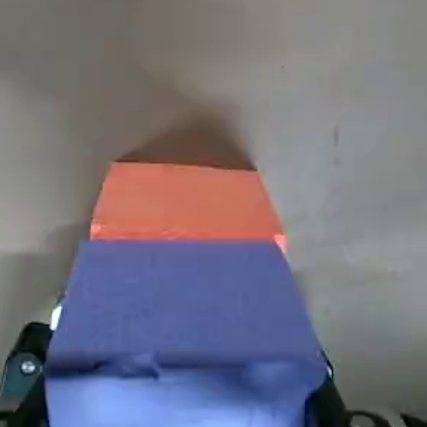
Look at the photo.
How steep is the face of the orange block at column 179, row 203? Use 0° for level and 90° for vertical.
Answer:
89°
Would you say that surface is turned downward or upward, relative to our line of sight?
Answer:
upward
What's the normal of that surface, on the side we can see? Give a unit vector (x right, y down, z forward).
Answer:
x=0.08, y=-0.91, z=-0.40
